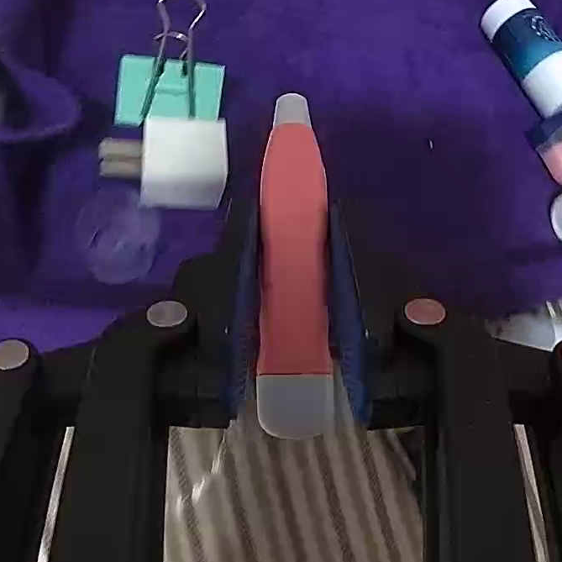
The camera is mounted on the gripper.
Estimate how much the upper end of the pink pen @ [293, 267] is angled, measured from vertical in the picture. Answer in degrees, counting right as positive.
-1
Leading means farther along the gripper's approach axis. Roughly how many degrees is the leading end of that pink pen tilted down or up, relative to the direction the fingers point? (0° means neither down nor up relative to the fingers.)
43° up.
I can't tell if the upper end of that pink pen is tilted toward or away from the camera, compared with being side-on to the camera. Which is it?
Away from the camera.
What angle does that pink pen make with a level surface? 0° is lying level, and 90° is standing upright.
7°.
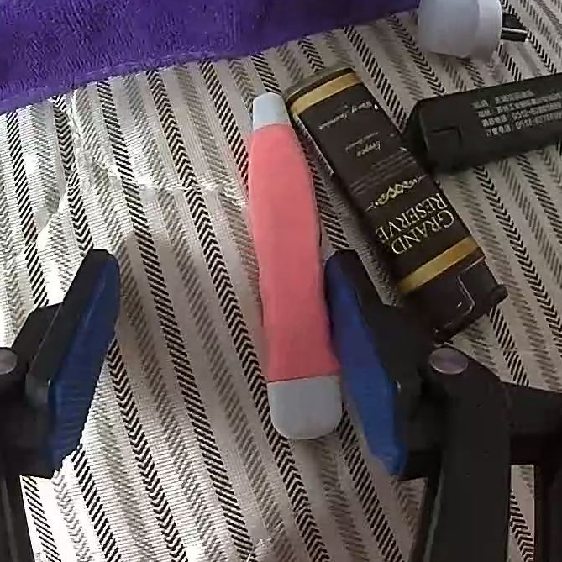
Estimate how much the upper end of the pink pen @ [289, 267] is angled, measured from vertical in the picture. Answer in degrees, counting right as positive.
-5
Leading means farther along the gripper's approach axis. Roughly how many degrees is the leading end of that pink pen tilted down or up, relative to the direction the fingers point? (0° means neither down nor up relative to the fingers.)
49° up.
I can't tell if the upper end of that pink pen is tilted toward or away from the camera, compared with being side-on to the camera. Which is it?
Away from the camera.
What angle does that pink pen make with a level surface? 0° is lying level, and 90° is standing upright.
2°.
